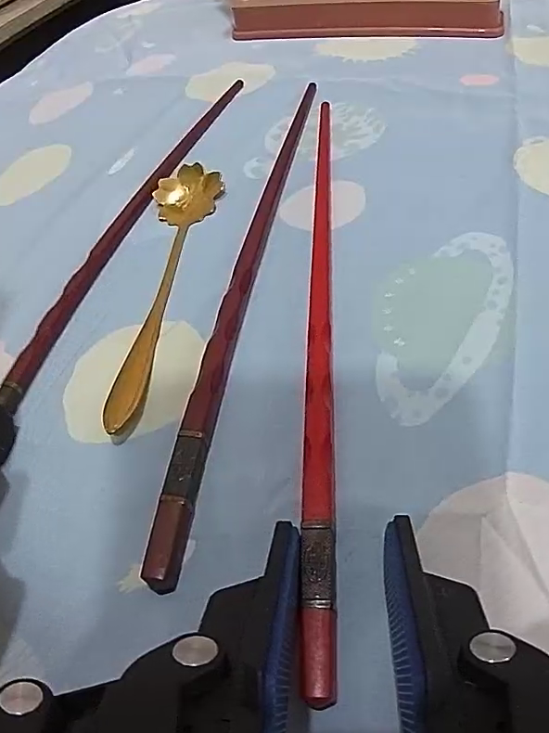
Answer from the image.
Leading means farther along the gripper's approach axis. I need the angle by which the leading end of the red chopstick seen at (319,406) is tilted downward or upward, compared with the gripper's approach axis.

Upward by 39 degrees.

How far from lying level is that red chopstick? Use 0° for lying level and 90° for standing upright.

1 degree.

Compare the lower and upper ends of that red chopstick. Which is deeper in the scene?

The upper end.

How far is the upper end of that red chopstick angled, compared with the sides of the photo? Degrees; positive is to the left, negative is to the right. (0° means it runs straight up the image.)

-1

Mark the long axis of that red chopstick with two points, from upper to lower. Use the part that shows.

(325,102) and (318,709)

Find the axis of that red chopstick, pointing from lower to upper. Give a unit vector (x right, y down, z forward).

x=0.06, y=-0.78, z=0.63

